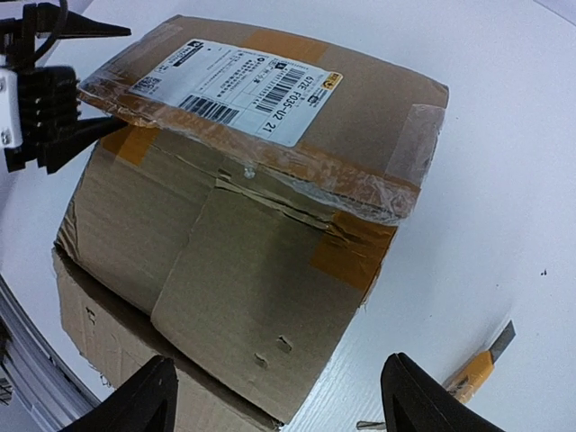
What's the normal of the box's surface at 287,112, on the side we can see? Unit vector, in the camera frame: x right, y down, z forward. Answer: (-0.01, -0.46, -0.89)
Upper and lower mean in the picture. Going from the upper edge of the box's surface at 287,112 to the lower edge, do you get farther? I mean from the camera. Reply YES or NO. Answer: NO
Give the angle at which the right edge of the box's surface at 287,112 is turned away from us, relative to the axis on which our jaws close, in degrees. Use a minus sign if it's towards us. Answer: -1
